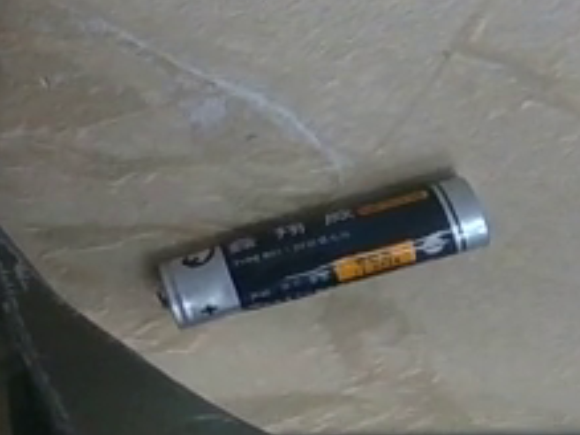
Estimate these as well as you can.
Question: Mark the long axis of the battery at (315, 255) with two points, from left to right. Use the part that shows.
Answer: (161, 297) and (483, 208)

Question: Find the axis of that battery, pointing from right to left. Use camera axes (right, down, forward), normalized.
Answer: [-0.95, 0.30, -0.04]

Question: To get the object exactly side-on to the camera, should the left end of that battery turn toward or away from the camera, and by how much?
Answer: turn it 3° away from the camera

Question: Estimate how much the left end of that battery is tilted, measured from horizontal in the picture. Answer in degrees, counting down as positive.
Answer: 16

